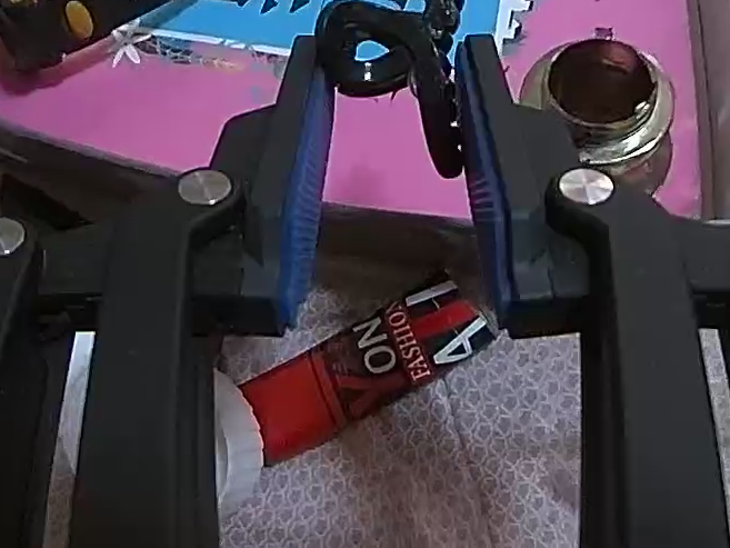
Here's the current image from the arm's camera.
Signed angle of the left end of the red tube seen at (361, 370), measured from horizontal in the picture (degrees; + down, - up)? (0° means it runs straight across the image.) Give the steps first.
Ends: left (243, 430); right (475, 300)
Result: 29
